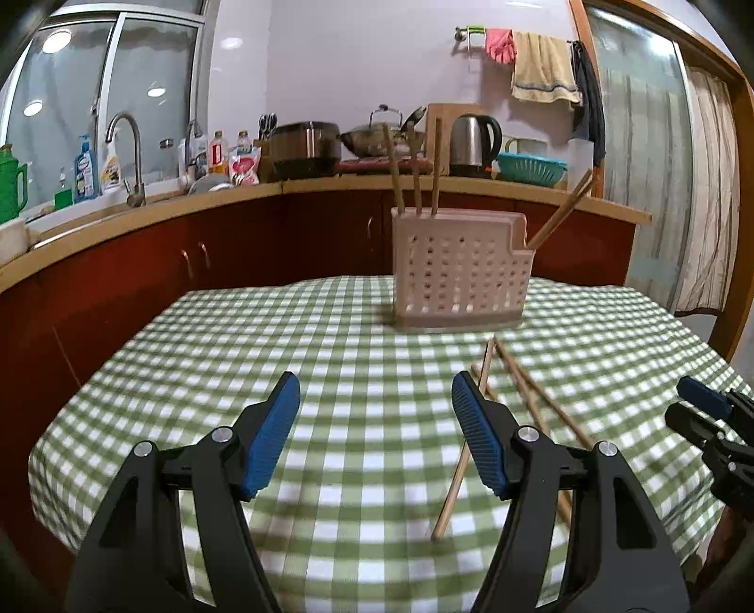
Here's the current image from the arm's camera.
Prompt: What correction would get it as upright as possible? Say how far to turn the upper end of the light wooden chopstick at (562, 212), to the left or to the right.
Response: turn it 34 degrees left

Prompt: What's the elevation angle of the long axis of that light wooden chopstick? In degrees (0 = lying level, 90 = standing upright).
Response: 56 degrees

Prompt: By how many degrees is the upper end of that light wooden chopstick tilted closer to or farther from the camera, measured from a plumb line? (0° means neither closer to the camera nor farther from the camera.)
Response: 2 degrees closer

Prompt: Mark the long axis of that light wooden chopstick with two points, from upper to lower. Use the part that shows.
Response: (594, 173) and (528, 250)

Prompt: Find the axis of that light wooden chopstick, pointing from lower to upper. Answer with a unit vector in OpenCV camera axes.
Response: [0.42, -0.60, -0.68]

